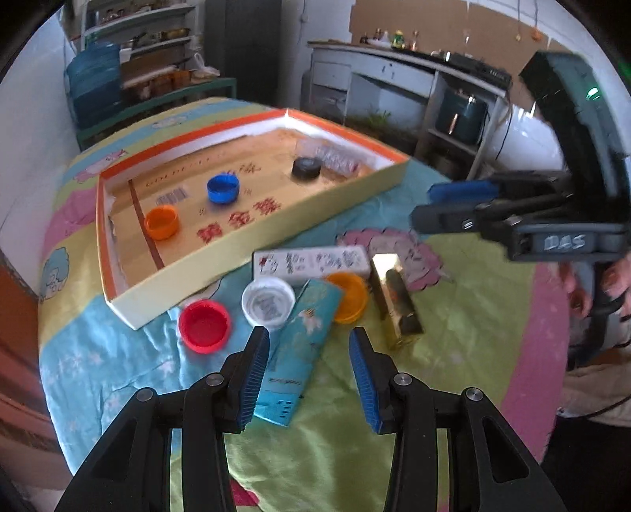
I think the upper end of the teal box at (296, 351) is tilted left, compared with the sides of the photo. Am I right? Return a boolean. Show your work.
Ends: upper (325, 281); lower (267, 420)
Result: false
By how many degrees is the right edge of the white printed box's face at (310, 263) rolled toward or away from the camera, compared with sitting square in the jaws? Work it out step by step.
Normal (right, down, forward): (0.09, -0.66, -0.75)
Line between the fingertips: (1.00, 0.01, 0.03)
Result: away by 3 degrees
